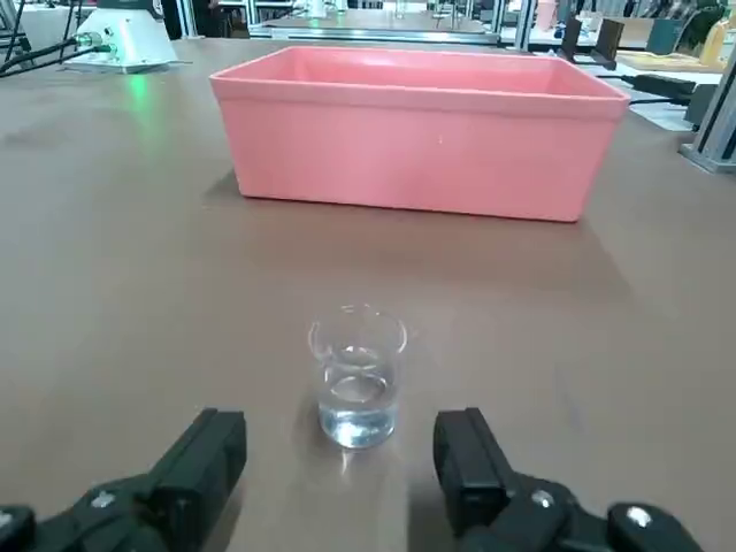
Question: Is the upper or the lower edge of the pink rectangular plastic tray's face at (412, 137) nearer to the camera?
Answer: upper

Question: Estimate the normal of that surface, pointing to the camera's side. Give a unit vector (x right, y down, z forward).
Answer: [-0.14, 0.61, -0.78]

